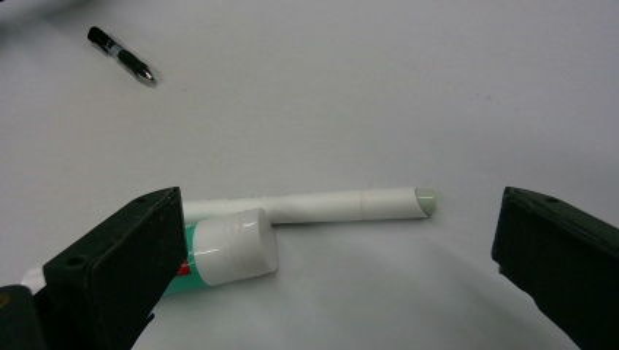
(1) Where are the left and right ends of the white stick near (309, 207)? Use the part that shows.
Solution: (183, 208) and (436, 205)
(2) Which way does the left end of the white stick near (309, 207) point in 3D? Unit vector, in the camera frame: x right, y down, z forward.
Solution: (-0.98, 0.03, 0.17)
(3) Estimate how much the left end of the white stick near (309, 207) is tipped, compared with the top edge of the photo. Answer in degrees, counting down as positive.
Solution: 1
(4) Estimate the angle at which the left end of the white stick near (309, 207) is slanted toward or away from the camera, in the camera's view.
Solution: 12 deg away from the camera
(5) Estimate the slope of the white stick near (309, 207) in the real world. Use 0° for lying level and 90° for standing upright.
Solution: 2 deg
